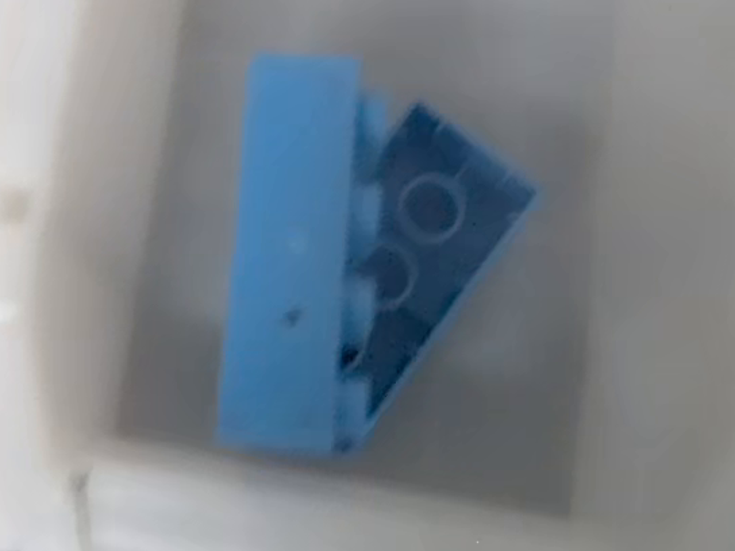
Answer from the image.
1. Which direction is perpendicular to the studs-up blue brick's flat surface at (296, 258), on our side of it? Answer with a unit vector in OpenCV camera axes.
x=0.07, y=-0.21, z=-0.98
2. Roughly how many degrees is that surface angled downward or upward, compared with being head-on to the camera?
13 degrees upward
